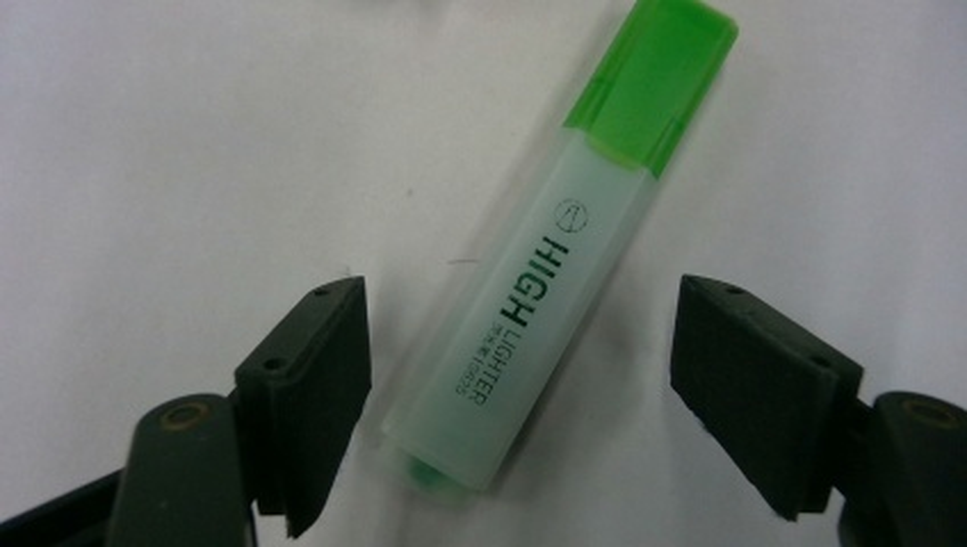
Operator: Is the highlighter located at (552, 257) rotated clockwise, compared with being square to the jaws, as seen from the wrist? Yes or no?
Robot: Yes.
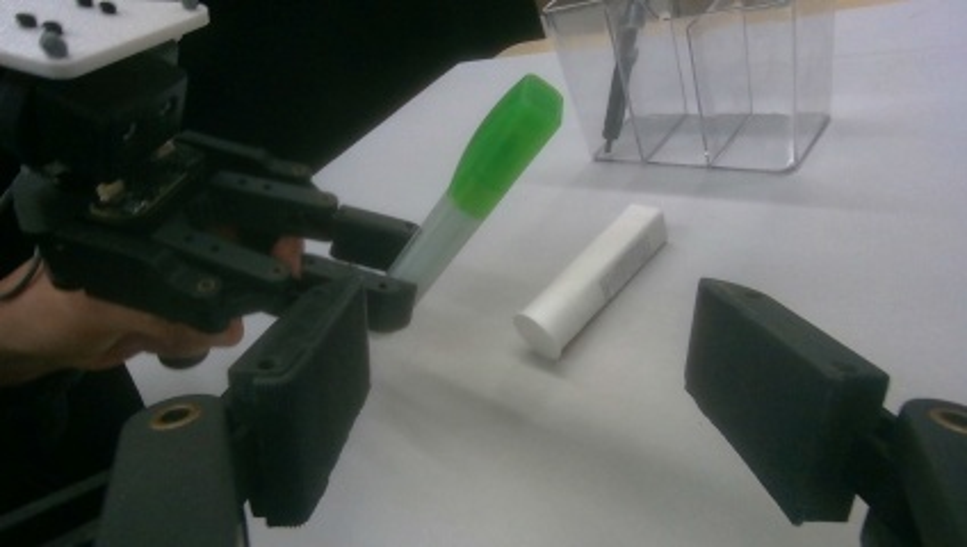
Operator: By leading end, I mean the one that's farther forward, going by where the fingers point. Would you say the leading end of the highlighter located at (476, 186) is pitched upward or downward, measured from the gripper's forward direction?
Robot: Down.
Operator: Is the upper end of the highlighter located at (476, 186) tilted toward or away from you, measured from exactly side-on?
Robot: Toward.
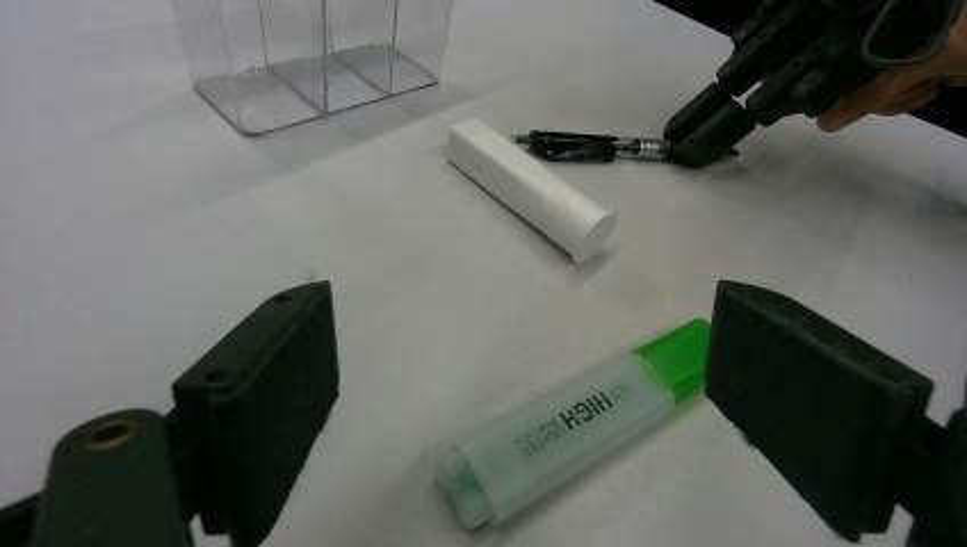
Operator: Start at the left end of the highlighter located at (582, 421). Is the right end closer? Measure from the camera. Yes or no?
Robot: No.
